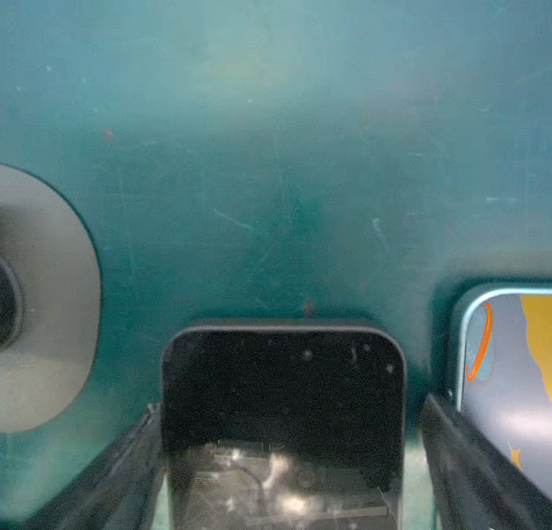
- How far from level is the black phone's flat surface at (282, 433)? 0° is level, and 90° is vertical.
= 0°
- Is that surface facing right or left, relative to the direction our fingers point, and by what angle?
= left by 2°
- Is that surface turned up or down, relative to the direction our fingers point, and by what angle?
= up by 21°
